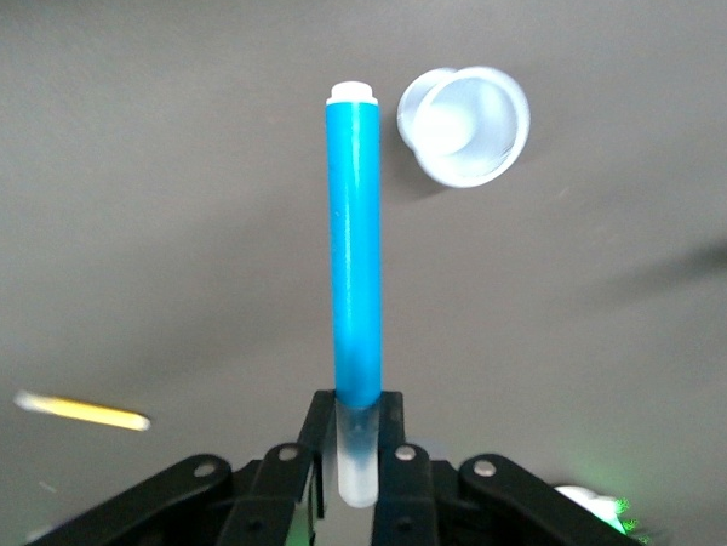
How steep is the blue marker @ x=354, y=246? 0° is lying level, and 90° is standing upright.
9°
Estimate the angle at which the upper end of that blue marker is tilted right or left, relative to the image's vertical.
left by 1°
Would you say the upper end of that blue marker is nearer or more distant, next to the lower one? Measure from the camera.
nearer
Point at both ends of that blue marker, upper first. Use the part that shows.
x=350, y=81 and x=358, y=407
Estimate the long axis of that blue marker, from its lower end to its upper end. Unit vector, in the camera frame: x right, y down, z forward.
x=-0.02, y=-0.96, z=-0.26
